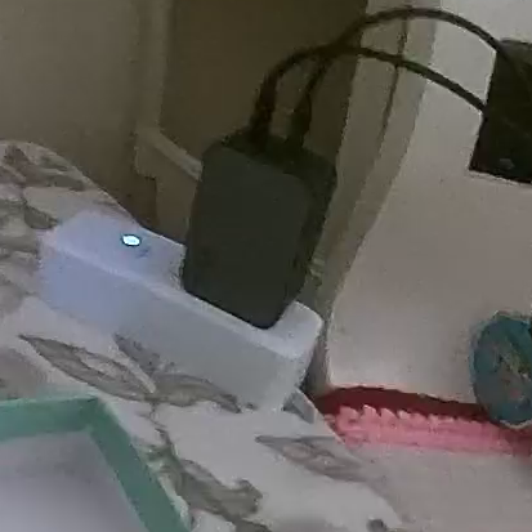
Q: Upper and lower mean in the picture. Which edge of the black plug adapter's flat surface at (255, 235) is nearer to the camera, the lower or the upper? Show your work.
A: Normal (right, down, forward): (-0.29, 0.36, -0.89)
Result: the upper edge
